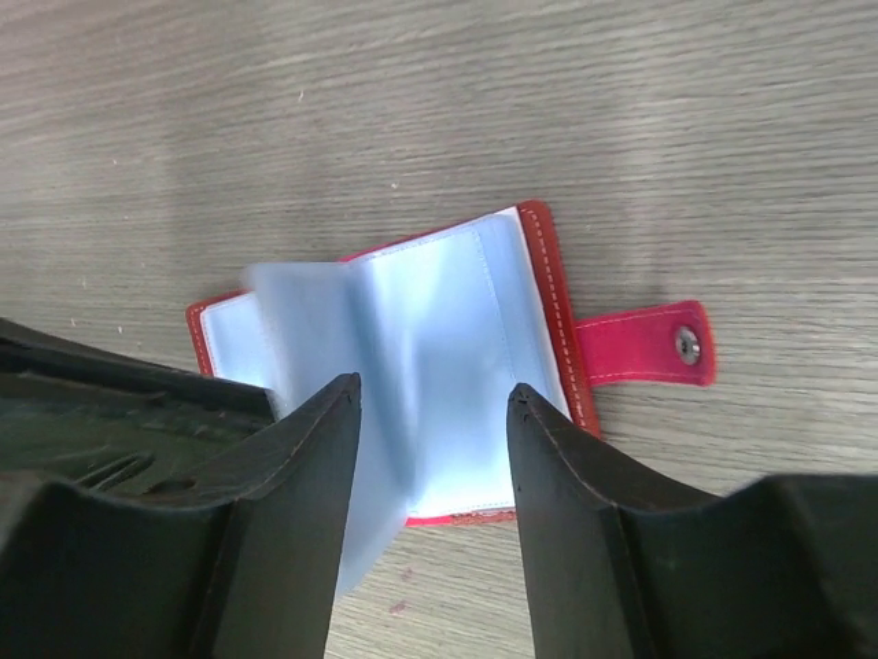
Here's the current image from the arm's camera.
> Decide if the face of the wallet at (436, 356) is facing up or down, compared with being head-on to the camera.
down
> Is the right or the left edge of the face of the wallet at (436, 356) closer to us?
the right edge
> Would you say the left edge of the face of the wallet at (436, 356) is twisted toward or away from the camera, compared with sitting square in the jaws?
away from the camera
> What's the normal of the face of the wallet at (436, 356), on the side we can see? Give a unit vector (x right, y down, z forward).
[-0.38, 0.10, -0.92]
